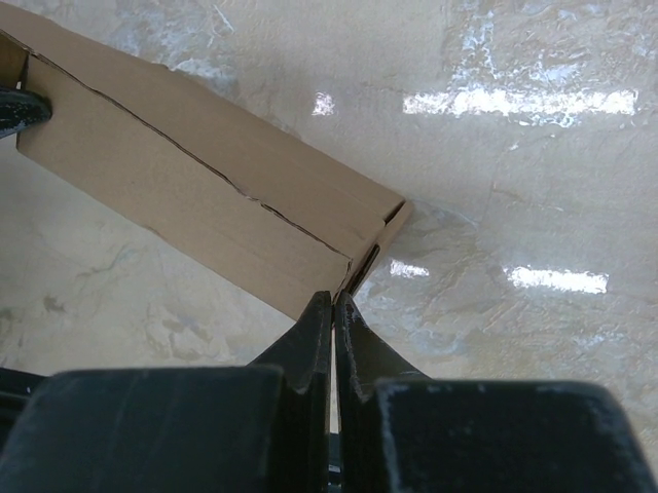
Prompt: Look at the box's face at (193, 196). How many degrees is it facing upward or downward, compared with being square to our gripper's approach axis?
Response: 37 degrees up.

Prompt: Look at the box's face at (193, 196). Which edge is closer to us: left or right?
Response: Right.

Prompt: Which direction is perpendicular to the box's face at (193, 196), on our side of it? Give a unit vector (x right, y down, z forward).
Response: x=-0.30, y=0.21, z=-0.93

